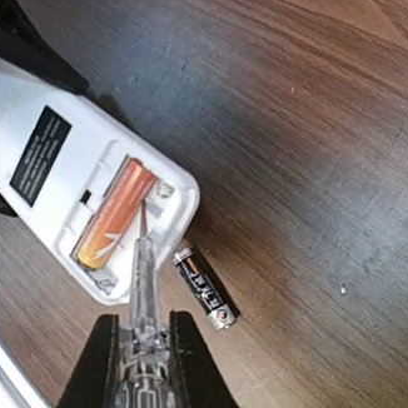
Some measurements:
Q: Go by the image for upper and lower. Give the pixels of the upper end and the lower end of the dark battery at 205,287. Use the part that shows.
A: 181,248 and 229,326
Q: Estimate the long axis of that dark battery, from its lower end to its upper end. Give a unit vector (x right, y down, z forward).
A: [-0.53, -0.80, 0.27]
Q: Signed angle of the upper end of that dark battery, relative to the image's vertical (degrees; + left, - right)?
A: 32
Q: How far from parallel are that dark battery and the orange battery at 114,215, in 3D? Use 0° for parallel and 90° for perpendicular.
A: 70 degrees
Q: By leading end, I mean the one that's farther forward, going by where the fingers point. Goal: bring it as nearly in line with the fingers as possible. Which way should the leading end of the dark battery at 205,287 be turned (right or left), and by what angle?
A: turn it right by 31 degrees
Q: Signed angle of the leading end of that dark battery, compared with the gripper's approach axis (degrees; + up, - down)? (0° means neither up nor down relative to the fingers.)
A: 31
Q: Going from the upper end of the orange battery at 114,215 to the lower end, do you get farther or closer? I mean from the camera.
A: farther
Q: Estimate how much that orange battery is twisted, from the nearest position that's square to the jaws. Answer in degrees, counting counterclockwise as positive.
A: -30
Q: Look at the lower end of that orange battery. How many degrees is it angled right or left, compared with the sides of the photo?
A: left by 30 degrees
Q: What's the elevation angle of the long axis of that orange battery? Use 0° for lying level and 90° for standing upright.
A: 12 degrees
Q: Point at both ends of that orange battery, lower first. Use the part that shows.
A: 84,267 and 143,163
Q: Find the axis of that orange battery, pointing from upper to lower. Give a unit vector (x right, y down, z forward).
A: [-0.50, 0.83, 0.24]
